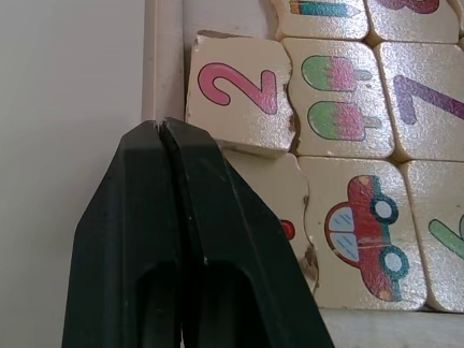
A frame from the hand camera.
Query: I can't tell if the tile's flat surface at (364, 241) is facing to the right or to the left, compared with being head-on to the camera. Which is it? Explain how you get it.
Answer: Normal (right, down, forward): x=0.27, y=-0.22, z=-0.94
Result: to the right
